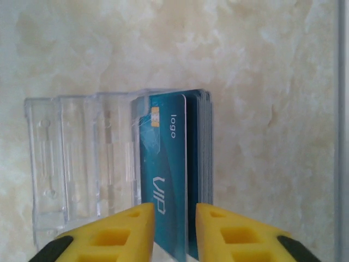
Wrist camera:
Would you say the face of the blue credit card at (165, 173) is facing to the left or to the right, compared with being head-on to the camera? Left.
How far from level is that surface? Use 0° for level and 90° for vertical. 68°.
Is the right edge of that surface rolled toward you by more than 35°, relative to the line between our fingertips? Yes.
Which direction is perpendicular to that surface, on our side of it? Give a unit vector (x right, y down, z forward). (-0.74, 0.02, -0.67)
